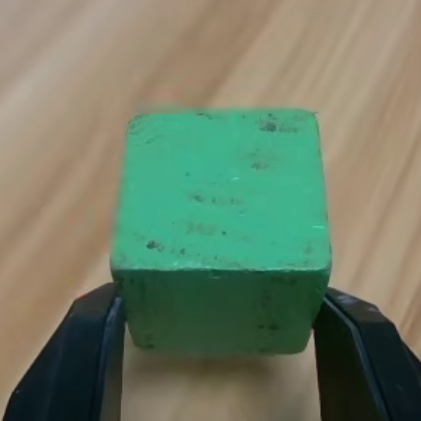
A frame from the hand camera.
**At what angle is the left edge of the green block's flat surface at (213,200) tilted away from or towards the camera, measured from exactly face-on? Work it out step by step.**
Normal (right, down, forward): x=-0.06, y=-0.58, z=-0.81
Result: away by 4 degrees

